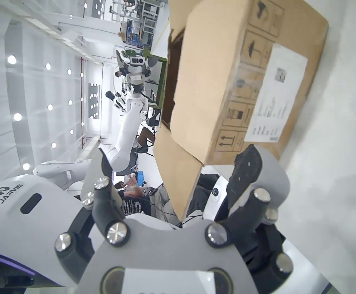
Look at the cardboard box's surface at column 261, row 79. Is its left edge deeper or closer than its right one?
Closer.

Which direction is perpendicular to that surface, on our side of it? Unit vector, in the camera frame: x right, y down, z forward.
x=0.32, y=0.42, z=-0.85

